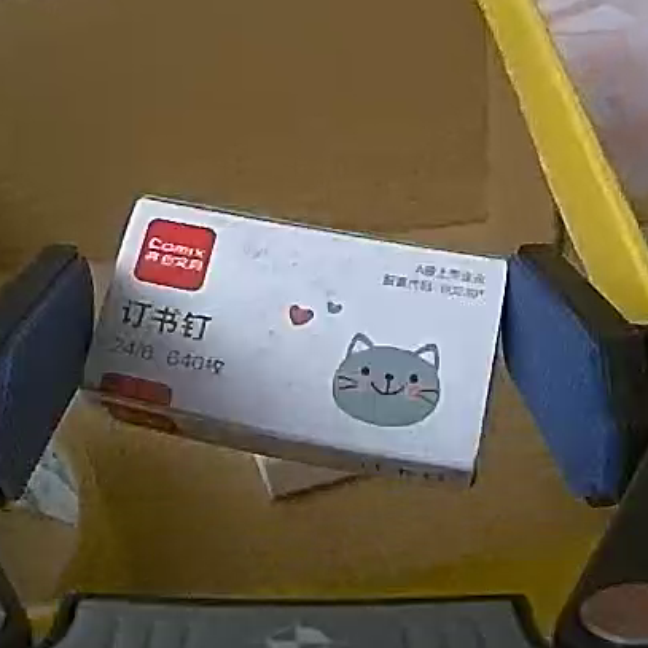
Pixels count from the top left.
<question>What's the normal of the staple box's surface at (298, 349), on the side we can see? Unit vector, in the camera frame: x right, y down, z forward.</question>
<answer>(-0.01, -0.35, -0.94)</answer>
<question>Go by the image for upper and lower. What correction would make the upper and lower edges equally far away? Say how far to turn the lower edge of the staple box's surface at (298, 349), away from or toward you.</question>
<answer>Turn it 19 degrees away from me</answer>
